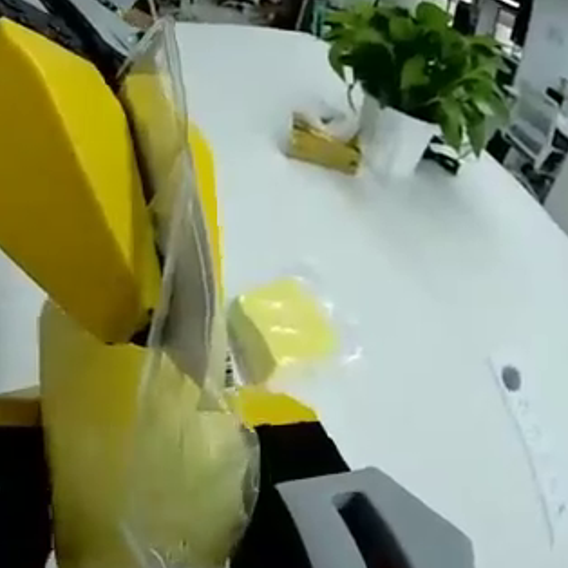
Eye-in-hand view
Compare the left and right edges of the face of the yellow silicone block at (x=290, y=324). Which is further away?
Right

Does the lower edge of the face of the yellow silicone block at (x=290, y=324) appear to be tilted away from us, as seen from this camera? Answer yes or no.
No

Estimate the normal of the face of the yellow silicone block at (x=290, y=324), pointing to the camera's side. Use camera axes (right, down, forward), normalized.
x=0.31, y=-0.66, z=-0.69

